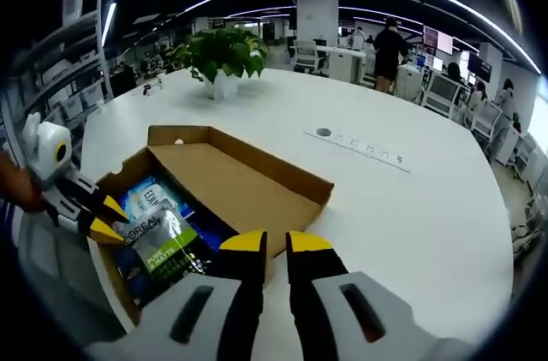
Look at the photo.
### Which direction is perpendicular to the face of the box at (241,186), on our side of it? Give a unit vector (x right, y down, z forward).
[0.29, -0.88, -0.37]

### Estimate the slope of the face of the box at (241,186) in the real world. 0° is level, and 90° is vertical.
30 degrees.

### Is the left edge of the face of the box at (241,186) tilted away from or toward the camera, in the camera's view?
Toward.

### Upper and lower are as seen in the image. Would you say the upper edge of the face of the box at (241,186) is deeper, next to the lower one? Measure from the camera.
Yes.

